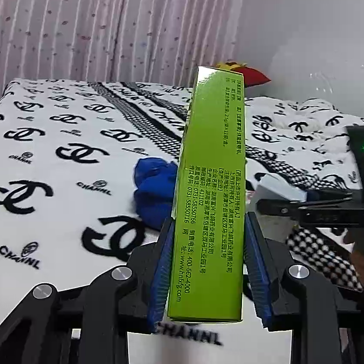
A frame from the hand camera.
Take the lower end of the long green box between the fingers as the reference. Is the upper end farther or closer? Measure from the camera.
farther
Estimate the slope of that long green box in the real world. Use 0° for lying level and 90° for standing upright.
40 degrees
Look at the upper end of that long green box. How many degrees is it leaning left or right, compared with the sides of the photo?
3 degrees right
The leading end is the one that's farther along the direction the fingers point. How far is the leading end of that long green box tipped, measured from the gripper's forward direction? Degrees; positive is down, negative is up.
-46
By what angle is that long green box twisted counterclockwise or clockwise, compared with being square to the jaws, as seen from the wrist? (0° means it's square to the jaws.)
4 degrees clockwise
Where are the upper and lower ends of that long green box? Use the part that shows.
(217, 67) and (206, 322)
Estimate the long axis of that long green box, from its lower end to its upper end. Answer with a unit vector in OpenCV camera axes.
x=0.09, y=-0.91, z=0.40
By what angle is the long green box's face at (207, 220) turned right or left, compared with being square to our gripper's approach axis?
12 degrees right
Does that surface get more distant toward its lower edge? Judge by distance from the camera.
no
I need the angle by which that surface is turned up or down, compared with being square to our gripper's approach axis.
44 degrees up
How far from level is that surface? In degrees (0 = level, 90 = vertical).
40 degrees
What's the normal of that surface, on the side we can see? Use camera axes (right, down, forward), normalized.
x=0.06, y=-0.40, z=-0.91
